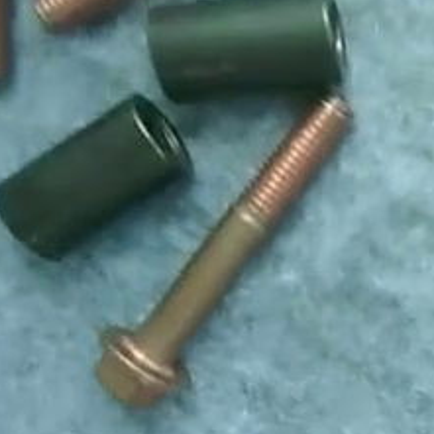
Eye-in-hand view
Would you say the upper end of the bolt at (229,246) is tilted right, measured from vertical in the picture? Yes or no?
yes
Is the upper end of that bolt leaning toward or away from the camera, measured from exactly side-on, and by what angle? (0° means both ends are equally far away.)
toward the camera by 10°
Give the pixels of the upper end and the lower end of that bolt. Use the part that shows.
(344,100) and (112,395)
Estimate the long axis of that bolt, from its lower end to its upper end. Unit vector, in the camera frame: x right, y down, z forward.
[0.60, -0.78, -0.15]
